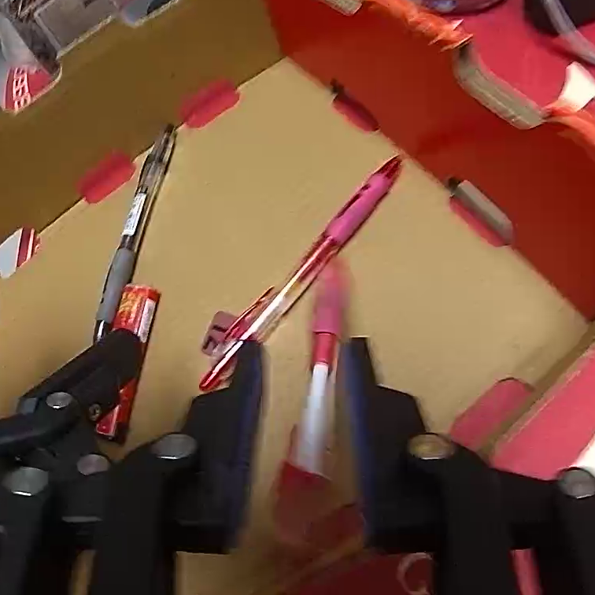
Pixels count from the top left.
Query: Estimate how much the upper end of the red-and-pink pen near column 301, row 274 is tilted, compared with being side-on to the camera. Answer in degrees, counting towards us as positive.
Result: -9
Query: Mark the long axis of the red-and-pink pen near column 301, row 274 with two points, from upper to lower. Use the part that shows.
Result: column 403, row 160 and column 198, row 386
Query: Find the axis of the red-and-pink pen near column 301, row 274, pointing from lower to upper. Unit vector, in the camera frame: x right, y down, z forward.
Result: x=0.67, y=-0.74, z=0.10
